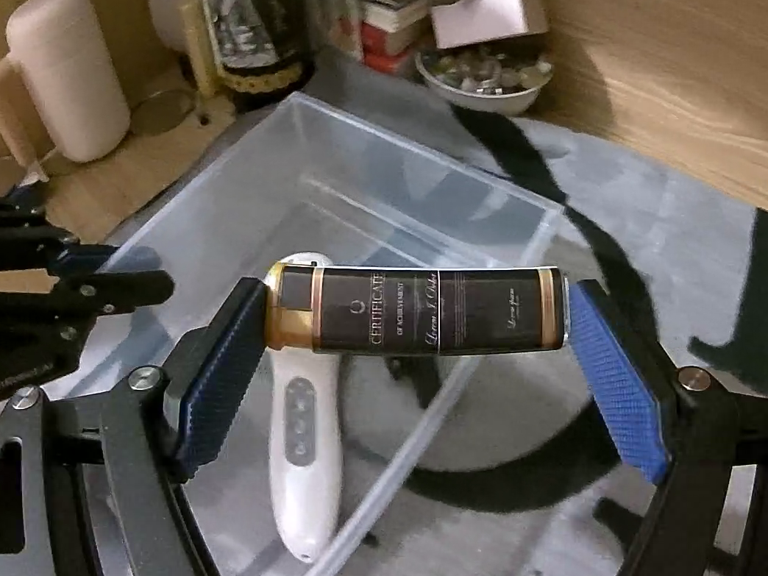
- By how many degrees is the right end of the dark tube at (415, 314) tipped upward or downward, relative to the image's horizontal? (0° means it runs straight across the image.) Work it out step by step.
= Ends: right (569, 313); left (262, 303)
Result: 2 degrees downward
